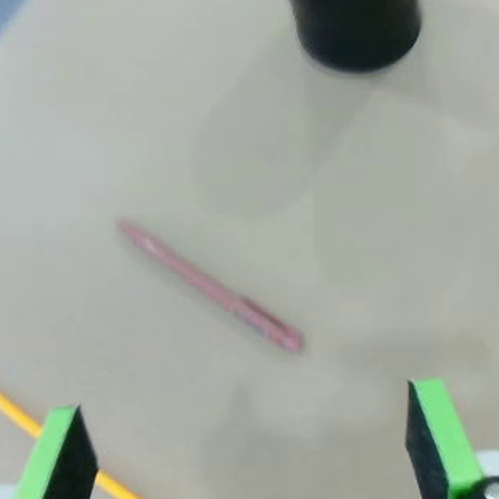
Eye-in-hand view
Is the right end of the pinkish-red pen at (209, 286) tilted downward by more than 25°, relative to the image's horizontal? yes
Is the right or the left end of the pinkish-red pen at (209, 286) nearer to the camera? right
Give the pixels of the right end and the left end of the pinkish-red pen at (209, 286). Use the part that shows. (302, 348) and (117, 223)
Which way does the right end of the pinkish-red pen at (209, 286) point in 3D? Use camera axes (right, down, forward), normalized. x=0.79, y=0.49, z=-0.36
